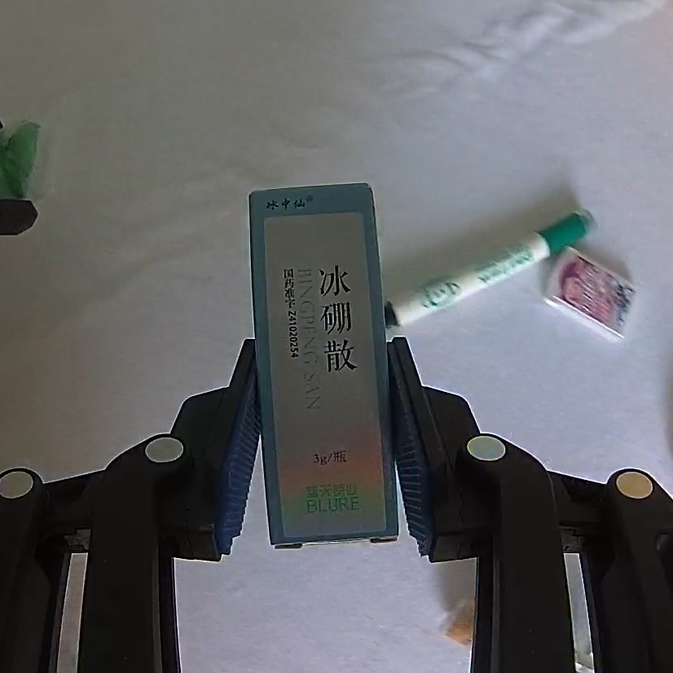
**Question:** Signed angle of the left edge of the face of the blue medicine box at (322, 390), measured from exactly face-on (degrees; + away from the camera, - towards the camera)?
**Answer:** -1

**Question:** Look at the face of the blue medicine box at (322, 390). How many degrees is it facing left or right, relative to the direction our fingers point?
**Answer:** 0°.

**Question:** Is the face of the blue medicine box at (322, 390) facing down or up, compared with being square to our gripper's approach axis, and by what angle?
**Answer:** Up by 33°.

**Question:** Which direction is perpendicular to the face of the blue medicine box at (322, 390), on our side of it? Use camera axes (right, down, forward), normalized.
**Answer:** (0.04, -0.12, -0.99)

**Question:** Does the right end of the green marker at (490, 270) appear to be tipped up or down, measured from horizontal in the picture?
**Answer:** Up.

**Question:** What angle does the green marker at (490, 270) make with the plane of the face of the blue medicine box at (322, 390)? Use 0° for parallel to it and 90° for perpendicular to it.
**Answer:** 4°.

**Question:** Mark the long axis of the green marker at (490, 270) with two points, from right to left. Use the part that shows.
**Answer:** (593, 218) and (384, 320)

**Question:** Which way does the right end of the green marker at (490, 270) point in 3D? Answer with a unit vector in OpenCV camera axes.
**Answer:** (0.92, -0.40, 0.01)

